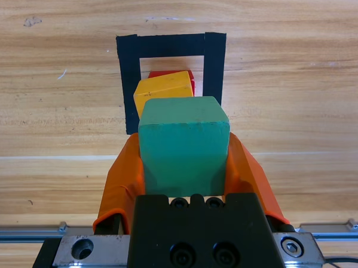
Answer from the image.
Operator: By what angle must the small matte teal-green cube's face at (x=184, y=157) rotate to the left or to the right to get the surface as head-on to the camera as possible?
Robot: Turn it 3 deg to the left
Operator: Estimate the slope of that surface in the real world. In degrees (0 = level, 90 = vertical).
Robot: 2 deg
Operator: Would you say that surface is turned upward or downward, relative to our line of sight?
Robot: Downward
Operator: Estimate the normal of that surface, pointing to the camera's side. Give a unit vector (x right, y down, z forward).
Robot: [0.03, 0.41, -0.91]
